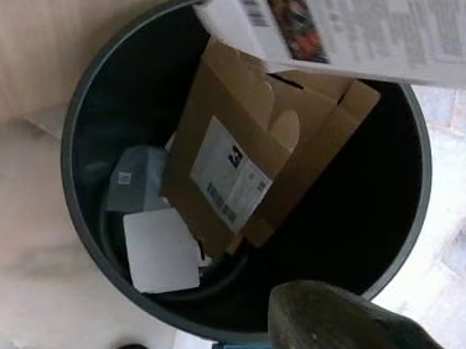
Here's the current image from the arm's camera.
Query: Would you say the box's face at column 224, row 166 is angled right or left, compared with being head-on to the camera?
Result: left
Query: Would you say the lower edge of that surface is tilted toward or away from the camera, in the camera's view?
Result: away from the camera
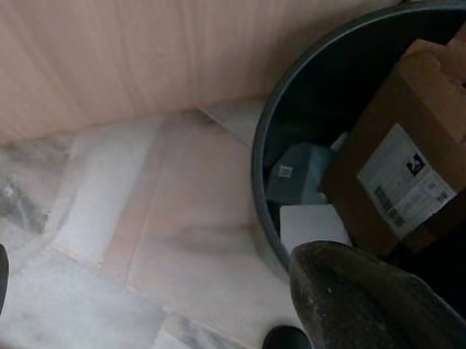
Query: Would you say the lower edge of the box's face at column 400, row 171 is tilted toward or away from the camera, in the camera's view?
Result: away from the camera
